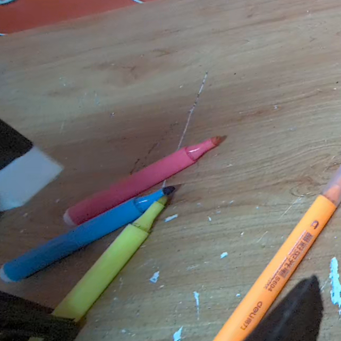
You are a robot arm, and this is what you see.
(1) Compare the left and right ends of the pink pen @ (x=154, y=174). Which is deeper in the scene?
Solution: left
